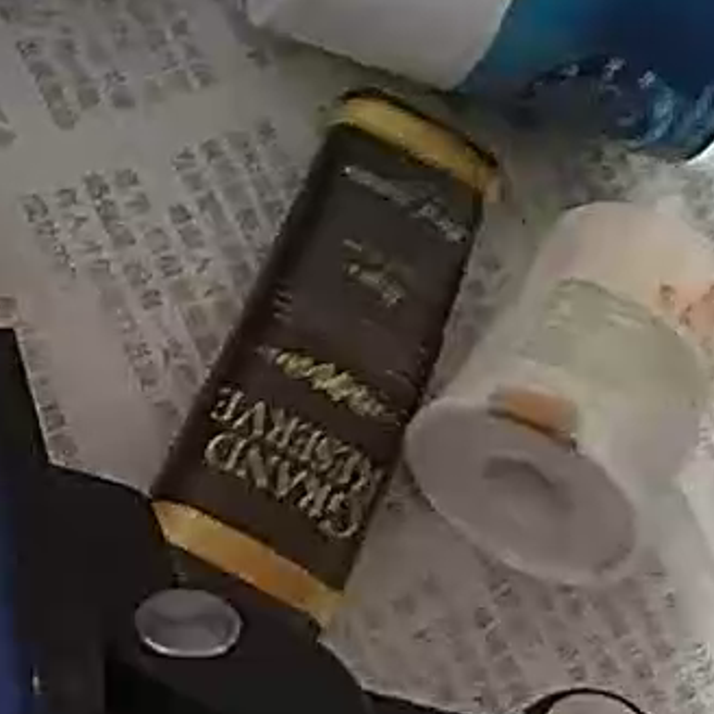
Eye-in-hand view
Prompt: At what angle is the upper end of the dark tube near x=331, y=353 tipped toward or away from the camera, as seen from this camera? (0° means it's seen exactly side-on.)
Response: away from the camera by 28°

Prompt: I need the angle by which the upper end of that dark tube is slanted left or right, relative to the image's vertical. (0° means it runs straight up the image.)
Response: right by 20°

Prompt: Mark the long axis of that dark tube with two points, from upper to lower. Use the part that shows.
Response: x=415, y=104 and x=233, y=597

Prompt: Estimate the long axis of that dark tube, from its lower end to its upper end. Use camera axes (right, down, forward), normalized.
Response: x=0.29, y=-0.84, z=0.45

